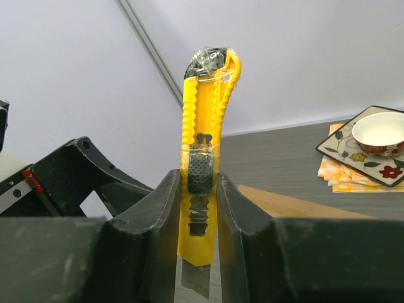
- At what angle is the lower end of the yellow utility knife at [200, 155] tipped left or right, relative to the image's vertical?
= left by 3°
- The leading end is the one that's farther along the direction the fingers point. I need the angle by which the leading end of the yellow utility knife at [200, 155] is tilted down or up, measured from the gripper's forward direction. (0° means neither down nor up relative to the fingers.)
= up by 43°
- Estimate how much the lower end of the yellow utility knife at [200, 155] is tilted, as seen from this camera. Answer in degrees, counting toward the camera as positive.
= -5
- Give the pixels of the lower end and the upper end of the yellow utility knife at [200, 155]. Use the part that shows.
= [195, 266] and [206, 46]
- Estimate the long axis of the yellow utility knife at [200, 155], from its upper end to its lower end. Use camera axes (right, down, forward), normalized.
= [-0.05, 1.00, 0.06]
